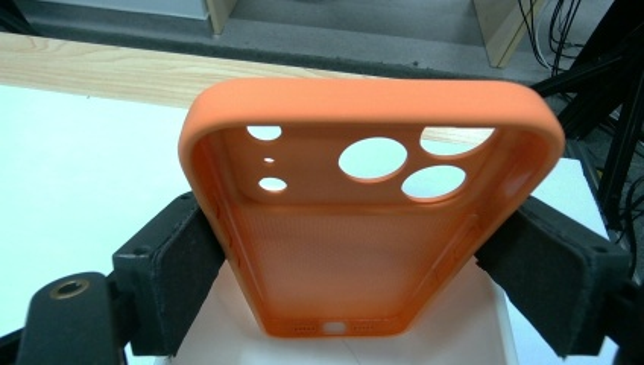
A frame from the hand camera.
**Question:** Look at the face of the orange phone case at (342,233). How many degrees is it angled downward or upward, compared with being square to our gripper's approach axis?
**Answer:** Down by 30°

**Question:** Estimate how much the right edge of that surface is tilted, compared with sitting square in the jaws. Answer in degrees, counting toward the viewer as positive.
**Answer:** 0

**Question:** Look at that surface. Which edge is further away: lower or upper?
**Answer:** Lower

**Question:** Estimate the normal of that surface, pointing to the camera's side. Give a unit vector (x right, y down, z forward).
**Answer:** (0.00, 0.75, -0.66)

